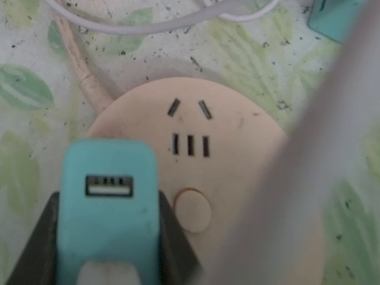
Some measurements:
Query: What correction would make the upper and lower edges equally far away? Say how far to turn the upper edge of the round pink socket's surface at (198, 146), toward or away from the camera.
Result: 0°
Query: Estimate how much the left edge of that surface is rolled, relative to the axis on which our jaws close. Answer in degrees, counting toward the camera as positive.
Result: 0
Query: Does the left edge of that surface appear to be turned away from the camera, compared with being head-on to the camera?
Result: No
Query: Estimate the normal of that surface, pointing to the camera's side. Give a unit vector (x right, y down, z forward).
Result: (0.27, -0.02, -0.96)
